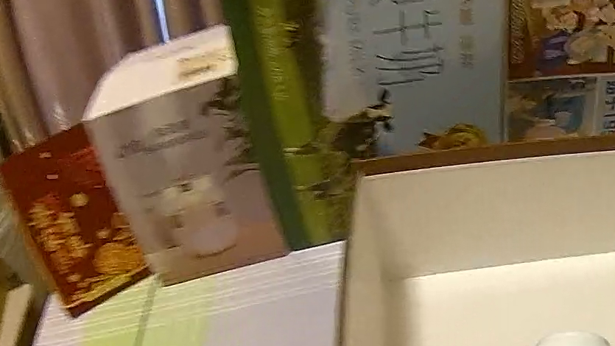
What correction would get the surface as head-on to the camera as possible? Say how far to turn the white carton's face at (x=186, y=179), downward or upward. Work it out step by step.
Normal (right, down, forward): [0.03, 0.54, -0.84]
Result: turn it upward by 34°

